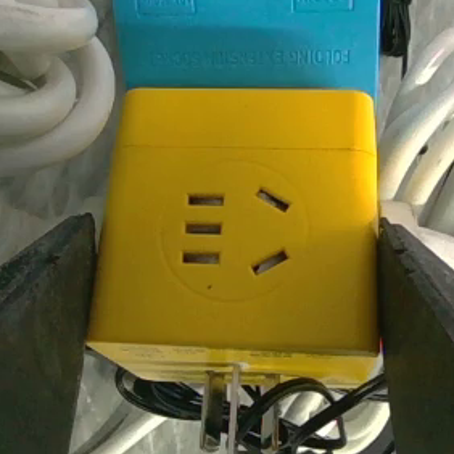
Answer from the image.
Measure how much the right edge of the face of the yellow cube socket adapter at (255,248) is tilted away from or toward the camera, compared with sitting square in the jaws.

0°

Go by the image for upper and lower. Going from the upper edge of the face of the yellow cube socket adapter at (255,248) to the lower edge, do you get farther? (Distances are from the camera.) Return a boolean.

false

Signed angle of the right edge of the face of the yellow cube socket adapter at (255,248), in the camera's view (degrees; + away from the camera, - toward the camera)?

-1

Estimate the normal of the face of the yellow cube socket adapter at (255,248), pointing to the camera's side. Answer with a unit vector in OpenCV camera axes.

x=-0.06, y=-0.30, z=-0.95

